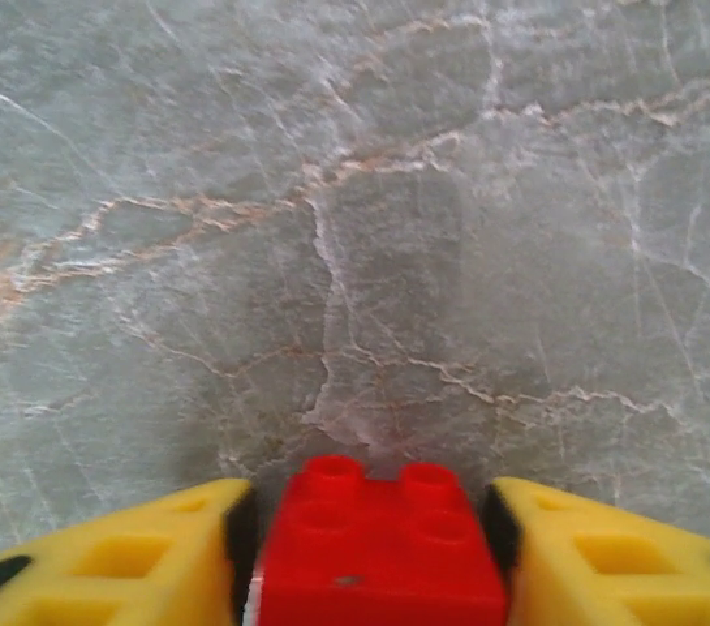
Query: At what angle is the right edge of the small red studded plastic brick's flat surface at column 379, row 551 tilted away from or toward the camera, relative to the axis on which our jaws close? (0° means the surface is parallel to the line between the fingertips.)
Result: Away from the camera by 5 deg
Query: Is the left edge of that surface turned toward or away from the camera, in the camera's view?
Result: Toward the camera
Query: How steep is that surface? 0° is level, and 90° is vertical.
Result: 78 deg
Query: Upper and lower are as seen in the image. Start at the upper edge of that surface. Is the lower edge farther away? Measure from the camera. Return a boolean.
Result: False
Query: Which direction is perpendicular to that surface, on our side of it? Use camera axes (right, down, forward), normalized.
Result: x=0.08, y=-0.94, z=-0.33
